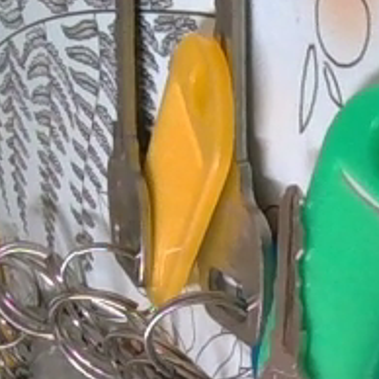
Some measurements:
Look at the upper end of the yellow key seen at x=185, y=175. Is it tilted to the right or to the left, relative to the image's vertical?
right

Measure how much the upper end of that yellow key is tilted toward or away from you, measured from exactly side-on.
27° toward

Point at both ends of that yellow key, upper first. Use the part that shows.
x=210, y=37 and x=162, y=305

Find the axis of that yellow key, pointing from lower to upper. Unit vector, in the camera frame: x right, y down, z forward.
(0.18, -0.87, -0.46)

